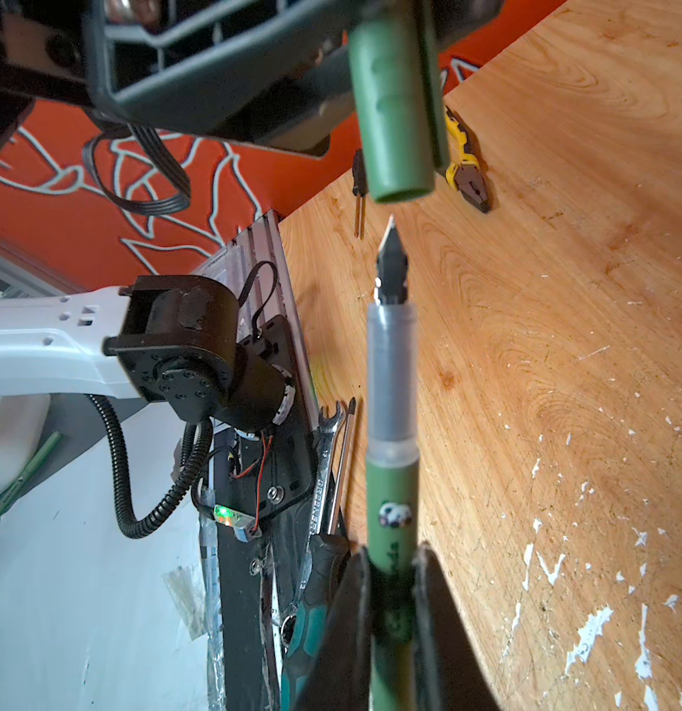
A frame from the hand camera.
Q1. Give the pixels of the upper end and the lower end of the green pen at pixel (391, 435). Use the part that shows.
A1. (391, 216) and (391, 710)

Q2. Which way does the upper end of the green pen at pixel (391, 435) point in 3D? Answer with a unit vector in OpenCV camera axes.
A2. (-0.02, -0.99, -0.15)

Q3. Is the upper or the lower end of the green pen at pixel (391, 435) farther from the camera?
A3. Lower

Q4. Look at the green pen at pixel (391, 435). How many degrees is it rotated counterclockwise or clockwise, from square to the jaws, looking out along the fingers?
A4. 0 degrees

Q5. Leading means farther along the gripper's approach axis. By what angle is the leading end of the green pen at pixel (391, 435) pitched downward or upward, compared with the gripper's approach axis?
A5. 70 degrees up

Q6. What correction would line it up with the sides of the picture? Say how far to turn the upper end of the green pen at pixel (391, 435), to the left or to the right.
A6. 0 degrees

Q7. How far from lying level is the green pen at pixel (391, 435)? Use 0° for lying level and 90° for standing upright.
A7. 35 degrees

